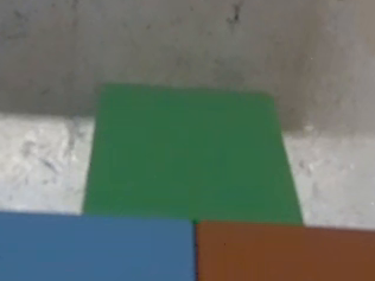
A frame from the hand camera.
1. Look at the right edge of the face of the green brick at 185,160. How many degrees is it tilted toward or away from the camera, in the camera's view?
6° away
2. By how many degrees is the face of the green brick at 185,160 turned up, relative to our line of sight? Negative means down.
55
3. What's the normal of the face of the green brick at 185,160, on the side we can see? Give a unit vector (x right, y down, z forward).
(0.06, -0.83, -0.55)
